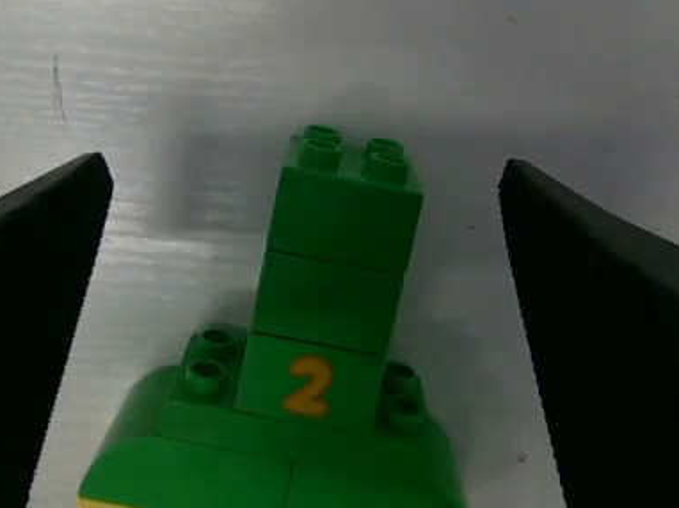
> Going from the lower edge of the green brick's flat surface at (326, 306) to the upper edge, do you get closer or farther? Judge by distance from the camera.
Closer.
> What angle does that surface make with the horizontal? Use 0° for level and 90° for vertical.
0 degrees.
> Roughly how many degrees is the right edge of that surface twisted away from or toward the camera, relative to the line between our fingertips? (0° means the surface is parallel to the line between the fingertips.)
1 degree away.
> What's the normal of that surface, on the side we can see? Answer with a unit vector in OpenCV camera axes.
[0.02, 0.38, -0.93]
